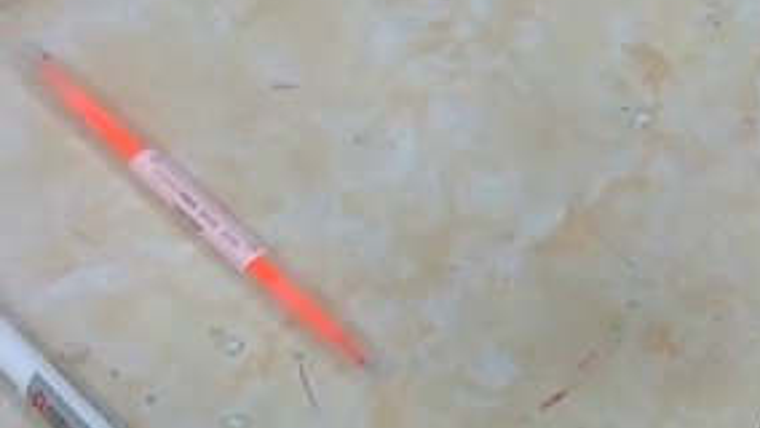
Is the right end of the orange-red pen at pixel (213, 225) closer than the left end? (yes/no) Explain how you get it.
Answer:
Ends: right (368, 367); left (32, 60)
Axis, left to right (right, down, forward): x=0.67, y=0.66, z=-0.34
Result: yes
